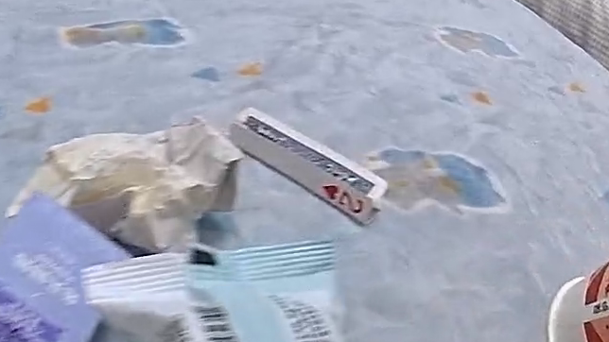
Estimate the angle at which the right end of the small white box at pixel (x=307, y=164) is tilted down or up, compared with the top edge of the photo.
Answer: down by 31 deg
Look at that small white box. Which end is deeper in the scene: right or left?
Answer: left
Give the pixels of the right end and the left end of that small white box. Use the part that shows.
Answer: (x=380, y=209) and (x=233, y=121)
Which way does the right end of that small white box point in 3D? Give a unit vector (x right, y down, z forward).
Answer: x=0.79, y=0.48, z=-0.38
